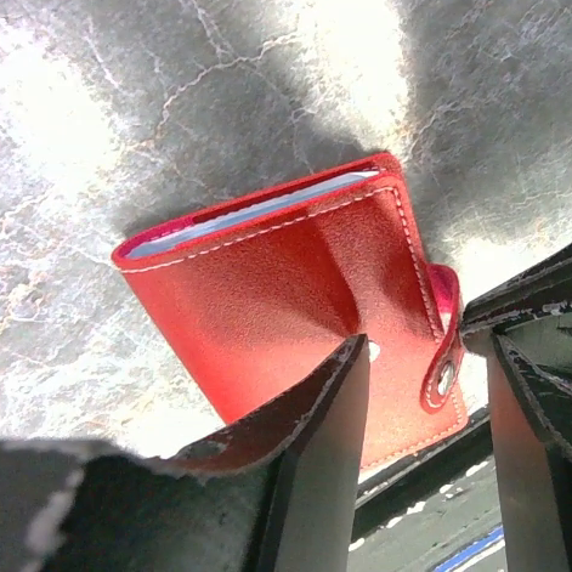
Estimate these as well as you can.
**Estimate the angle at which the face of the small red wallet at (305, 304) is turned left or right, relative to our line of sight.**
right by 7 degrees

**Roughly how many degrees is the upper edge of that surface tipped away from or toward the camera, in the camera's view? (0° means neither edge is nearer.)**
toward by 34 degrees

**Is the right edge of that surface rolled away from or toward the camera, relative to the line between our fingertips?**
away

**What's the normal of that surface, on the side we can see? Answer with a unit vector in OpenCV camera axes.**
x=0.07, y=0.53, z=-0.84

